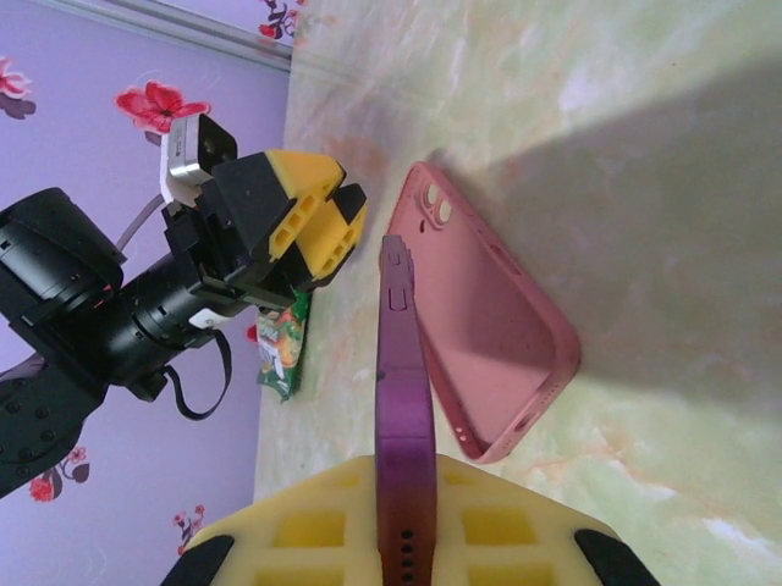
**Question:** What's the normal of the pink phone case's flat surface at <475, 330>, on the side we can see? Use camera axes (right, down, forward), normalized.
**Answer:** (-0.89, -0.08, -0.45)

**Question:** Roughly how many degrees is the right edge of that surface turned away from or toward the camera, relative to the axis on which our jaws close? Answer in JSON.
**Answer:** {"direction": "toward", "degrees": 61}

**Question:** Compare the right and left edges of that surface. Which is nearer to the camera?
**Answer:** the right edge

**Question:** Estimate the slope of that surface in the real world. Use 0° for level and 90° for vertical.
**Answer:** 1 degree

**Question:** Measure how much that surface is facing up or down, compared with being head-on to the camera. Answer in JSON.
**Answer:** {"direction": "up", "degrees": 4}

